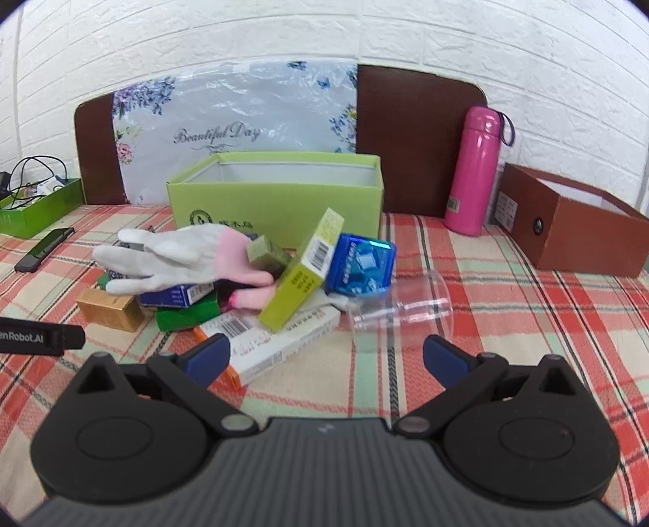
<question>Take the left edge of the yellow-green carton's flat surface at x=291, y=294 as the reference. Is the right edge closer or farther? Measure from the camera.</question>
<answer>Closer</answer>
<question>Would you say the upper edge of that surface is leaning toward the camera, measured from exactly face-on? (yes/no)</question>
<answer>Yes</answer>
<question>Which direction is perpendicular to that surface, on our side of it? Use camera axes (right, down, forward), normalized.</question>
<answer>(-0.29, 0.40, -0.87)</answer>
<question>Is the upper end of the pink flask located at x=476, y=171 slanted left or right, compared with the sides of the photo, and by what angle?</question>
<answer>13 degrees right</answer>
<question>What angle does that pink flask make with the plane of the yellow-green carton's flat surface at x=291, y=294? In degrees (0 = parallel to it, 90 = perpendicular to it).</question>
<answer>5 degrees</answer>
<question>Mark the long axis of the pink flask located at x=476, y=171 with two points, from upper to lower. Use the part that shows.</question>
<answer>x=489, y=108 and x=460, y=233</answer>
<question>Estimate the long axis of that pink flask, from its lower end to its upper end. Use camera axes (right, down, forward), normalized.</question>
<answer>(0.17, -0.91, -0.37)</answer>
